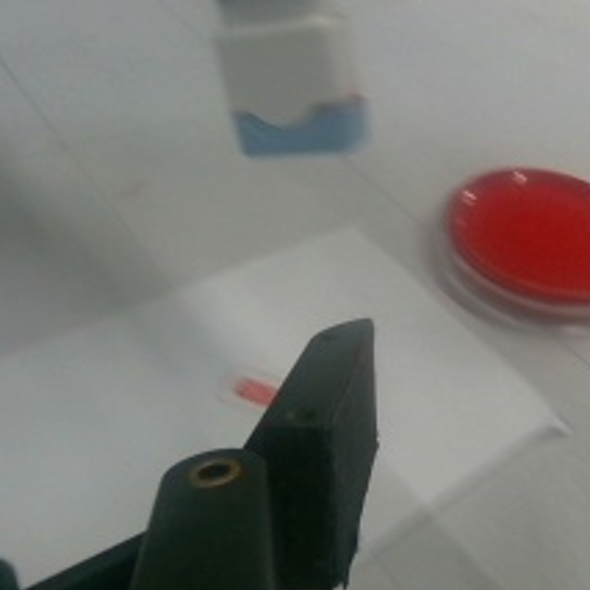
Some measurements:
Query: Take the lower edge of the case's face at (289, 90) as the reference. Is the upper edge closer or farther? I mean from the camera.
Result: closer
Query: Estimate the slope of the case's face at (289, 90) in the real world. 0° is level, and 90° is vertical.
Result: 77 deg
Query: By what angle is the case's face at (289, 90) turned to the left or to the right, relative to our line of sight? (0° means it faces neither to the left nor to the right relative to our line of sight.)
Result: to the left by 12 deg
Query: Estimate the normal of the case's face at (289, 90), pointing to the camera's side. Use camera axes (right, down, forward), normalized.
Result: [-0.20, 0.51, -0.84]
